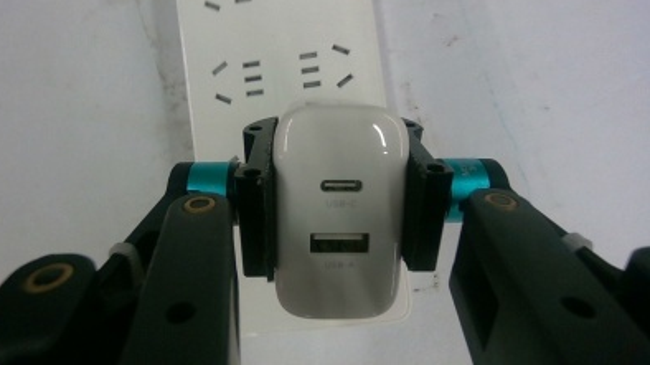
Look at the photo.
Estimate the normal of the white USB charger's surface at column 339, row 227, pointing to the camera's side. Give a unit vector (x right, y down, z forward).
(0.03, 0.23, -0.97)
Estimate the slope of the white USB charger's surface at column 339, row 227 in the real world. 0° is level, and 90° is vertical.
11 degrees
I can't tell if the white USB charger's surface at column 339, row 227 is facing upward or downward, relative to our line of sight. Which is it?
Downward
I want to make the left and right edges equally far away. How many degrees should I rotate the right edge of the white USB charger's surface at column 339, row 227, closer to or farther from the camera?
Turn it closer to the camera by 4 degrees
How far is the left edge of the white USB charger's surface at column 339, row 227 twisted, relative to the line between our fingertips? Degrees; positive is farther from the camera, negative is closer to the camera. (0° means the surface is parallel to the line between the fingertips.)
2
